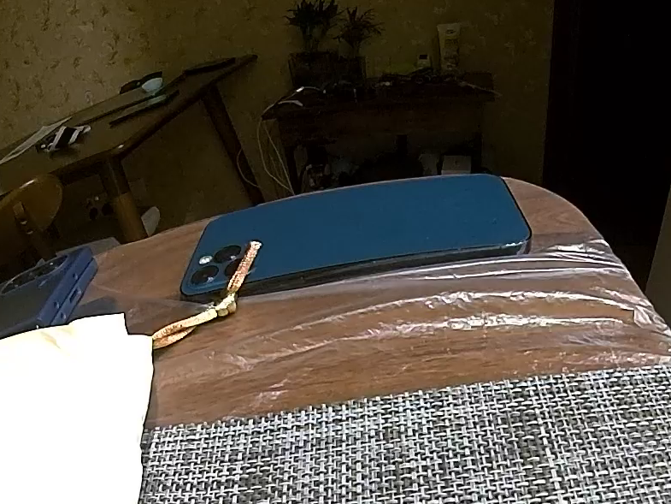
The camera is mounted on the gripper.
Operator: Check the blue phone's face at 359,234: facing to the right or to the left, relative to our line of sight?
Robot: Left
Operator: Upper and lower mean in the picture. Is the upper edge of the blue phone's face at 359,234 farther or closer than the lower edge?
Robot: Farther
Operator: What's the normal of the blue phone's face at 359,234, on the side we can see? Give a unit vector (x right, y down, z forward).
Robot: x=-0.18, y=-0.83, z=-0.53
